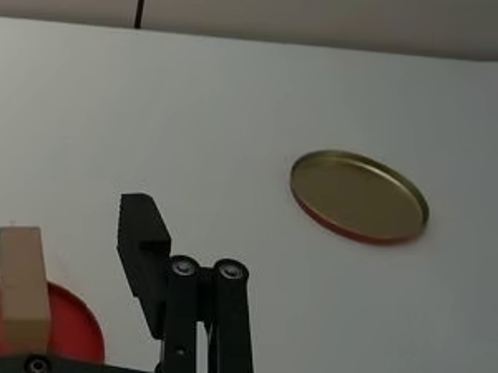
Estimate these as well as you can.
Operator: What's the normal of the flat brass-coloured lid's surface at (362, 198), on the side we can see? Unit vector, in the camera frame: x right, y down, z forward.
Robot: x=0.26, y=-0.62, z=-0.74
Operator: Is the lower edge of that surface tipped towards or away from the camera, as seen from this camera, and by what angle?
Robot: Towards by 41°.
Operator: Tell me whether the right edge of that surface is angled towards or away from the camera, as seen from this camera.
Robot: Away.
